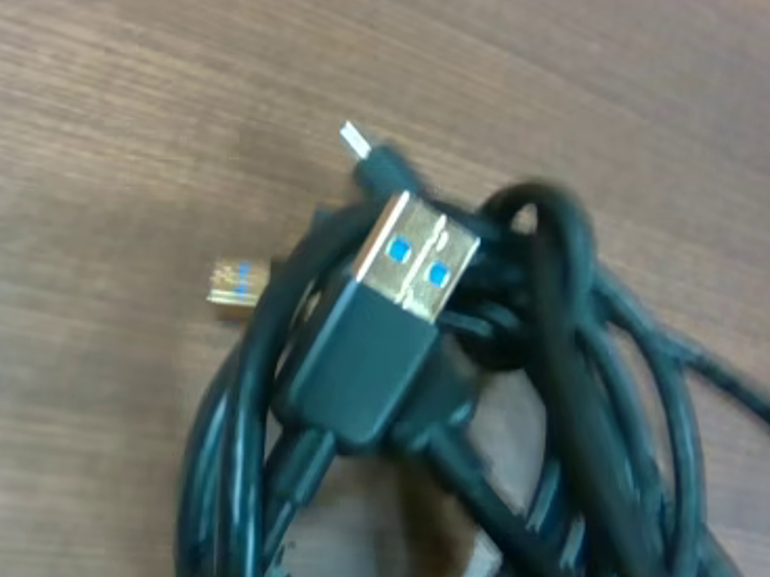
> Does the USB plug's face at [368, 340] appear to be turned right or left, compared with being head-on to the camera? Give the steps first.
Normal (right, down, forward): x=0.38, y=-0.15, z=-0.91
Result: right
